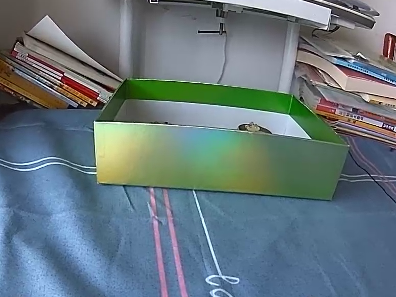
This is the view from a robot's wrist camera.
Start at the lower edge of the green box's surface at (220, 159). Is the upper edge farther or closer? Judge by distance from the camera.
Closer.
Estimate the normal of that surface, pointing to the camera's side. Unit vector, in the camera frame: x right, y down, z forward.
[0.05, 0.43, -0.90]
